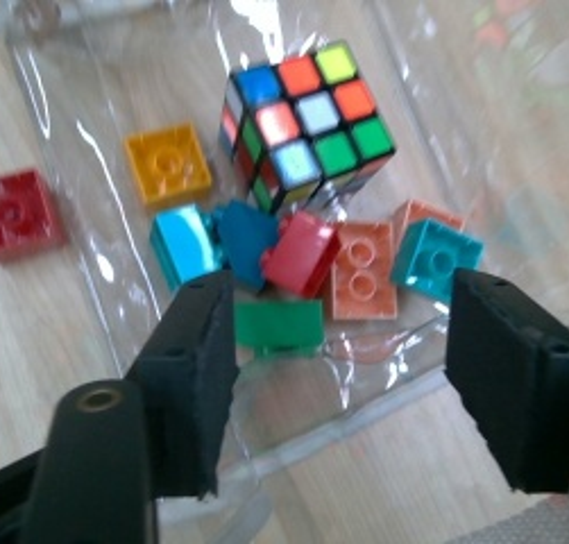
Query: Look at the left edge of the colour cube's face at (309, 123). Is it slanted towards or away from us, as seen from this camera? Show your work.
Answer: Normal (right, down, forward): x=0.22, y=-0.17, z=-0.96
Result: Towards.
